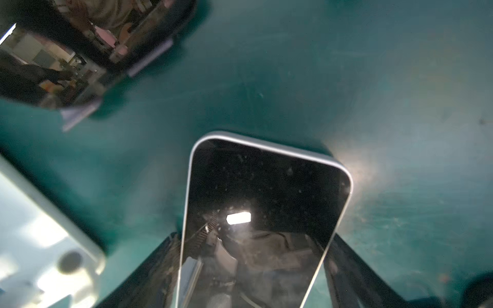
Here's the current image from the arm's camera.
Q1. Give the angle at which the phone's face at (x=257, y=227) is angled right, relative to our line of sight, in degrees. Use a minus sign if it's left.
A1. 0

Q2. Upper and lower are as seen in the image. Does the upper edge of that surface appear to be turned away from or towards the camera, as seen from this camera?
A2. Towards

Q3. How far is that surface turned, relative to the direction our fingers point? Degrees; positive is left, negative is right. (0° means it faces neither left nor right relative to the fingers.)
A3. 3

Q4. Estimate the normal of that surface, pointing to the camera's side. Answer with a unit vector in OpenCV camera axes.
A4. (-0.05, 0.31, -0.95)

